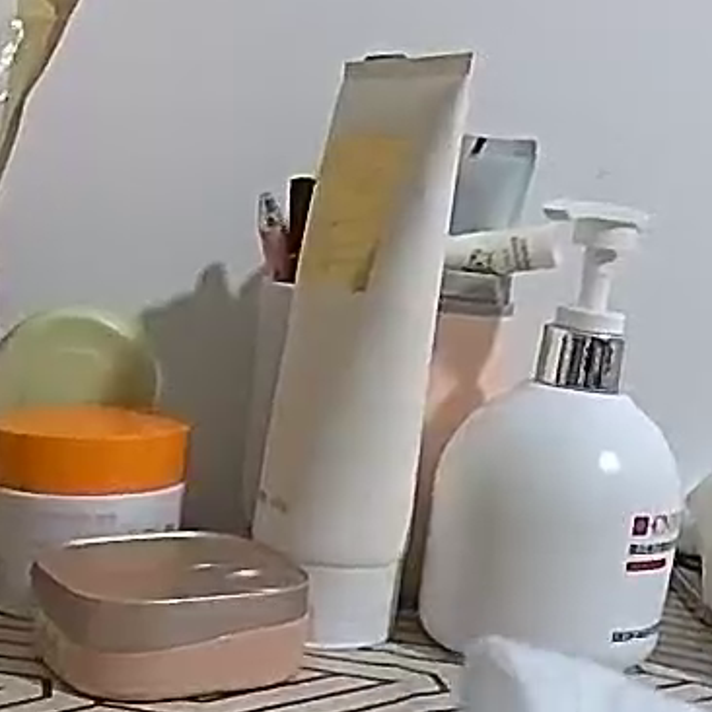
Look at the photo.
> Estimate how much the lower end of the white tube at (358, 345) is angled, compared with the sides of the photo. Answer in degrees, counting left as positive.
9
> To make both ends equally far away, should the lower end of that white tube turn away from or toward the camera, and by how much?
turn it 1 degree toward the camera
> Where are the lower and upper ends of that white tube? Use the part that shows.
(315, 648) and (411, 48)
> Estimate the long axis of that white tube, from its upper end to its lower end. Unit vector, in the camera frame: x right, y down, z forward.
(-0.13, 0.99, 0.02)
